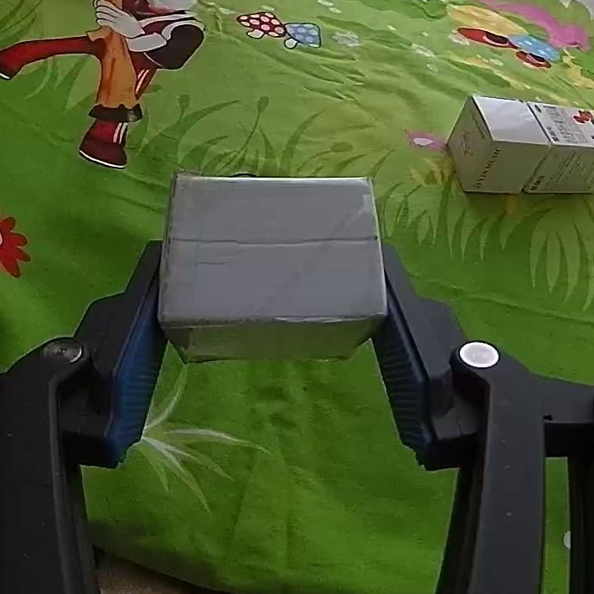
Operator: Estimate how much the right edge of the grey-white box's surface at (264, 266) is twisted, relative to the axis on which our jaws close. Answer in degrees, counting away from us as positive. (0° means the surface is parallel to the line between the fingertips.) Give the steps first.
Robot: Normal (right, down, forward): x=0.06, y=-0.34, z=-0.94
Line between the fingertips: x=1.00, y=-0.01, z=0.07
Result: 0
